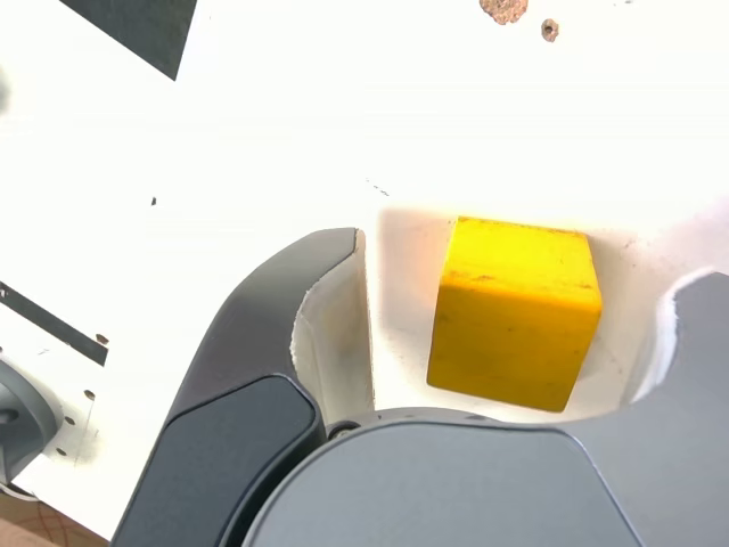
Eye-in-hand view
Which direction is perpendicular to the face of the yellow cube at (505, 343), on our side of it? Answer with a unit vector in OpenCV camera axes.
(-0.26, 0.48, -0.83)
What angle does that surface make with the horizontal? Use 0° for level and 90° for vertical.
3 deg
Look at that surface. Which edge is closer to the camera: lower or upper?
the upper edge
